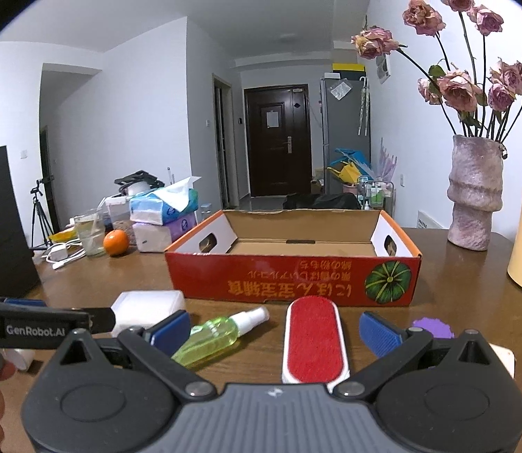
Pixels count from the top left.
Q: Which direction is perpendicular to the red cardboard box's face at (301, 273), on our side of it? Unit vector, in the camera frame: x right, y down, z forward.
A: [-0.21, 0.34, -0.92]
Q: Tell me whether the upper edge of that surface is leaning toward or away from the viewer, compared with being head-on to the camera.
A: Toward the viewer.
